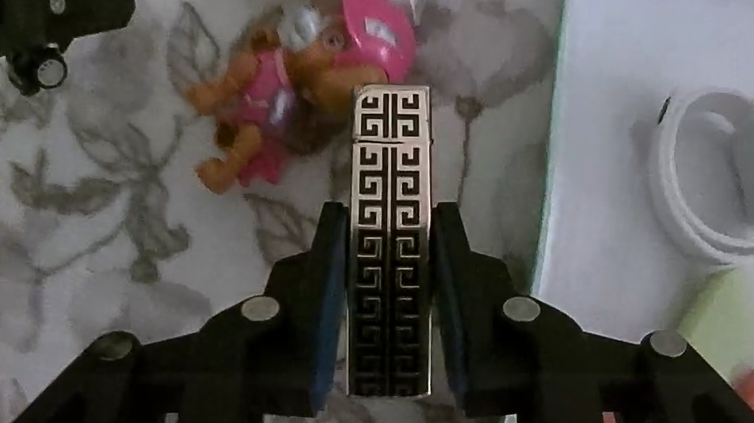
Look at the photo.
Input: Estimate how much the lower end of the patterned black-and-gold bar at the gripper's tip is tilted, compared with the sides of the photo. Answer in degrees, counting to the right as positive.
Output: -2
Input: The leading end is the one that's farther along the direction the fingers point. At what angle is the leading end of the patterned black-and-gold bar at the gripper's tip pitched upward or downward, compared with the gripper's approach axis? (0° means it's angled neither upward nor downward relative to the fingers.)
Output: 54 degrees up
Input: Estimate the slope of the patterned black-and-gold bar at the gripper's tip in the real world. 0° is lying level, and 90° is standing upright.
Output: 2 degrees
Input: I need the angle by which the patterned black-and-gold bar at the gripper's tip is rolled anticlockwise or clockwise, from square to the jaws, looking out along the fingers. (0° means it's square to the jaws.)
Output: 2 degrees clockwise
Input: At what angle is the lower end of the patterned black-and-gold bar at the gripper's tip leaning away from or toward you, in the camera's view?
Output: 3 degrees toward
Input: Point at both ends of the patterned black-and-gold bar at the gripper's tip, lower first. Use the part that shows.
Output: x=385, y=396 and x=396, y=85
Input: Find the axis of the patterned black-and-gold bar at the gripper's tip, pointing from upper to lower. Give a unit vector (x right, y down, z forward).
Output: [-0.04, 0.99, -0.12]
